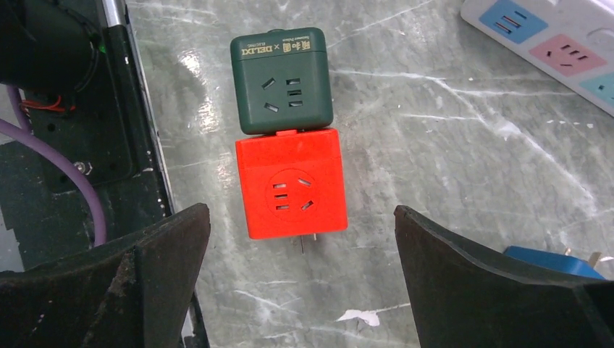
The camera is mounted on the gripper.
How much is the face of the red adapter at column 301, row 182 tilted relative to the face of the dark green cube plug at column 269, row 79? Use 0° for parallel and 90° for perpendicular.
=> 1°
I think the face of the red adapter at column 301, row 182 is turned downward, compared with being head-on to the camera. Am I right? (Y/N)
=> Y
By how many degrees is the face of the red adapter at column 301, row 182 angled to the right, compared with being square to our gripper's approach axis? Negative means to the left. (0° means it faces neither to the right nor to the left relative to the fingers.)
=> -2
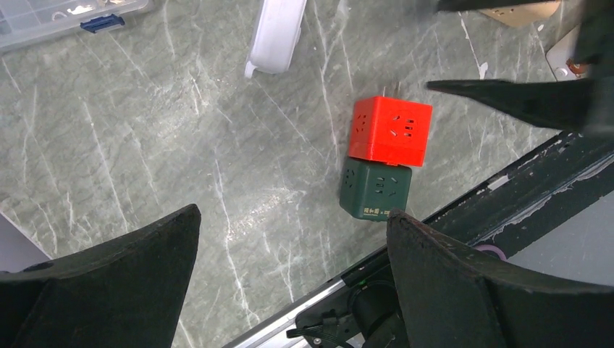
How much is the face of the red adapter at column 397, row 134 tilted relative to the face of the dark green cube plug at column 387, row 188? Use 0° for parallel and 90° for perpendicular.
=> 5°
